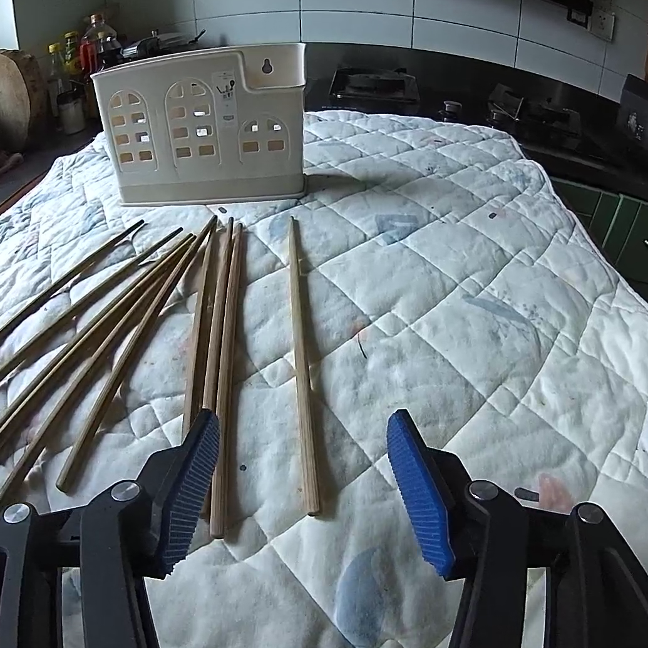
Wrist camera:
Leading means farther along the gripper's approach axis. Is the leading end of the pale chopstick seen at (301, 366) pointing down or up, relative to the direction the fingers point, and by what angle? up by 30 degrees
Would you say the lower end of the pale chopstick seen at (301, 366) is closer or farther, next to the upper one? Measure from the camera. closer
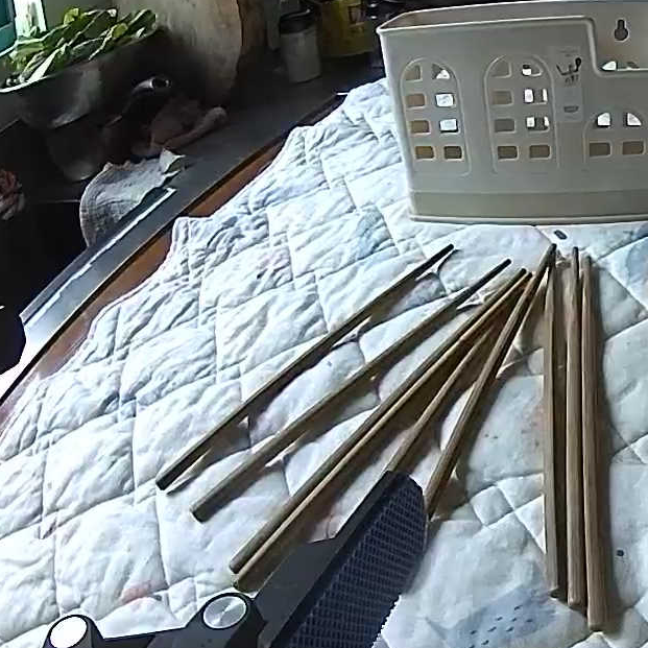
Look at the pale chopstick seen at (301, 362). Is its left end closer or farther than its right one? closer
